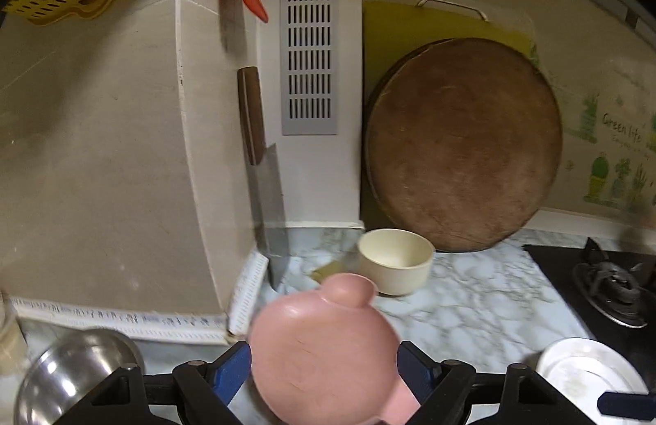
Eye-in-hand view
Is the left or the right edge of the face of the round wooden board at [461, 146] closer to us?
left
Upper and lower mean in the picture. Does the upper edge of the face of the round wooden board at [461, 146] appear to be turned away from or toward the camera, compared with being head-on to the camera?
toward
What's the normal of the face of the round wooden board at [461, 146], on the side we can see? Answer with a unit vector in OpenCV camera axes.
x=0.09, y=0.44, z=-0.89
